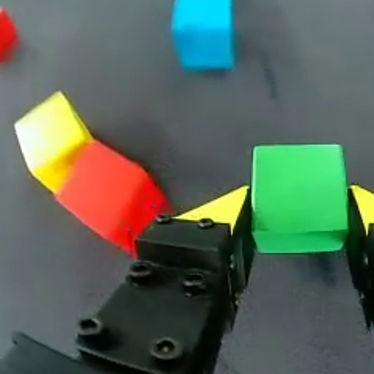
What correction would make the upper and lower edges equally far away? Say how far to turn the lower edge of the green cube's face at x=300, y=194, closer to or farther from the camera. turn it farther from the camera by 23°
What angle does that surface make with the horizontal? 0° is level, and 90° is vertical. 4°
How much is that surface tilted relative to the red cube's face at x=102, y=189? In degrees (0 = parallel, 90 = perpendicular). 5°
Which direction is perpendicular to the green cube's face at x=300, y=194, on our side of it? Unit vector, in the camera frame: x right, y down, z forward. [-0.27, -0.42, -0.87]
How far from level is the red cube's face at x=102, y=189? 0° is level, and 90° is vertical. 1°
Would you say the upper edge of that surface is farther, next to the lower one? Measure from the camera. yes
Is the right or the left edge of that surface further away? the left edge
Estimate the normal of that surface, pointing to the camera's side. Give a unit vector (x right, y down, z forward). [-0.21, -0.37, -0.90]
